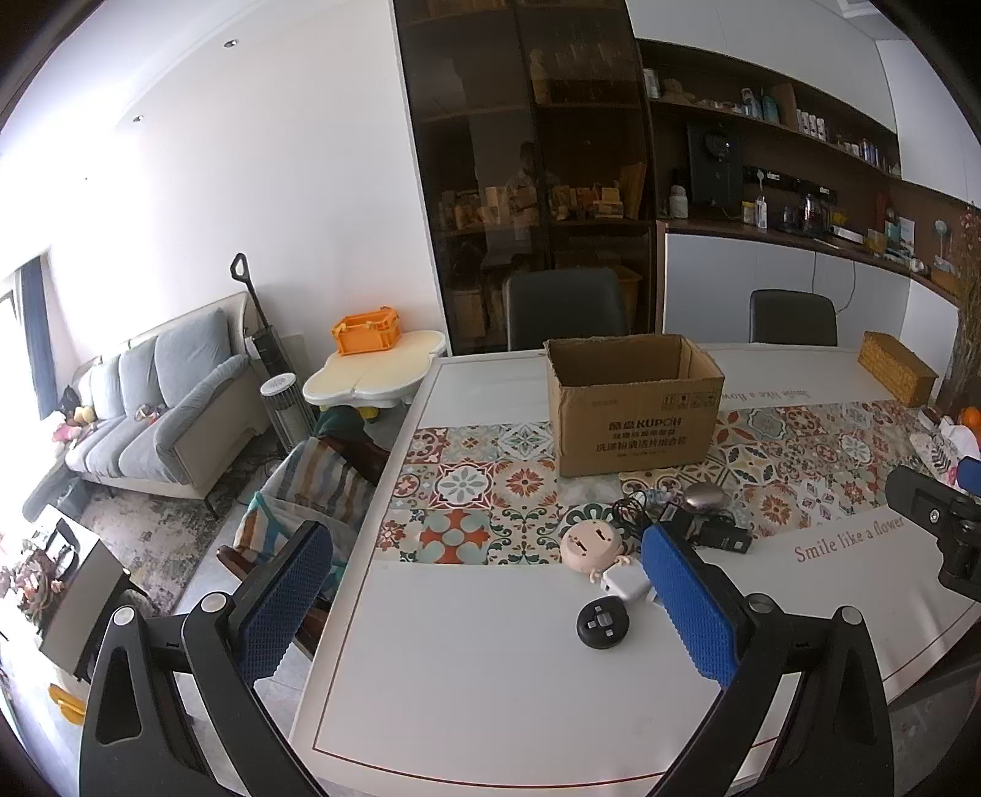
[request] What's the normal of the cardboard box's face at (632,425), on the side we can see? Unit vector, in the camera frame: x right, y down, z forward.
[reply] (-0.05, 0.54, -0.84)
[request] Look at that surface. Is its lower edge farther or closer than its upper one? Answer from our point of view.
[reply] Farther
